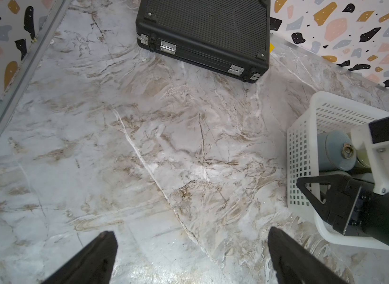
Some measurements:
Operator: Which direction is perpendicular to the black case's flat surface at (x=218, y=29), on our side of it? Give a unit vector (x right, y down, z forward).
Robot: [0.24, -0.22, -0.94]
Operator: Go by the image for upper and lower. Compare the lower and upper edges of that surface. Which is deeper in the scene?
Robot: upper
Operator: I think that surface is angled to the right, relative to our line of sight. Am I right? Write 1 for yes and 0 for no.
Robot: 1
